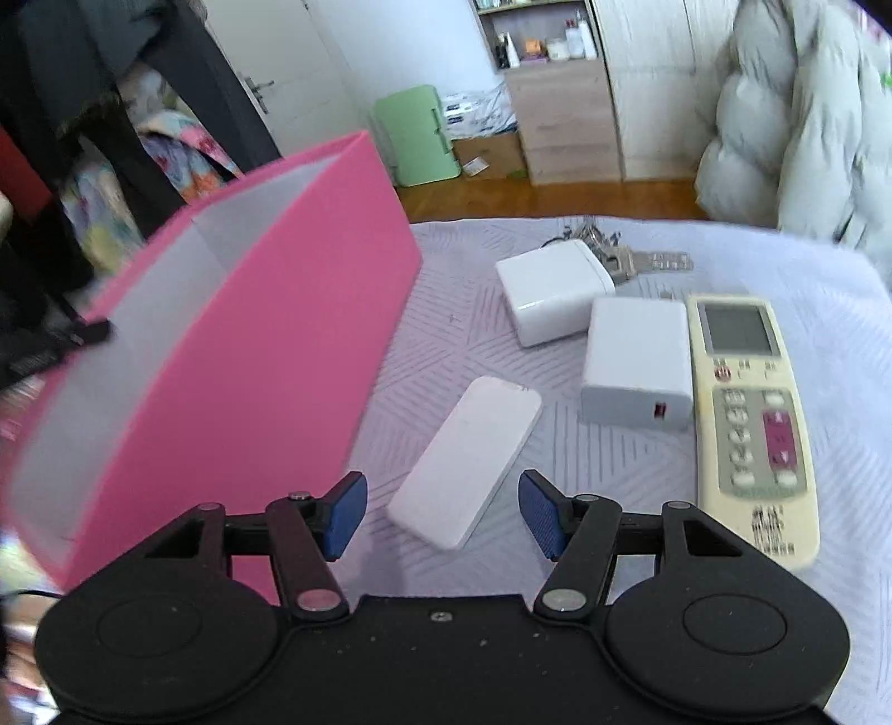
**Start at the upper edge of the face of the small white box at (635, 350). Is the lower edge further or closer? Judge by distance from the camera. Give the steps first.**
Normal (right, down, forward): x=-0.30, y=-0.64, z=-0.71
Result: closer

